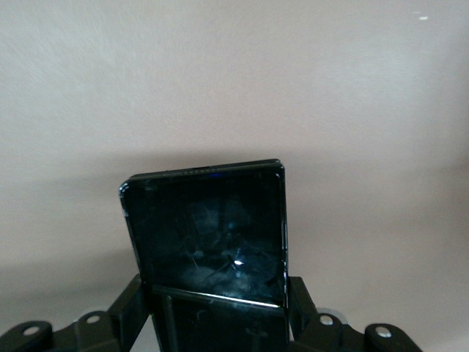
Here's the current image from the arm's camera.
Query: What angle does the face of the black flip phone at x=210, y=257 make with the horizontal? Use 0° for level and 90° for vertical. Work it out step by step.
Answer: Normal (right, down, forward): [-0.04, 0.25, -0.97]
Up: [0.26, 0.21, -0.94]
Result: 17°.
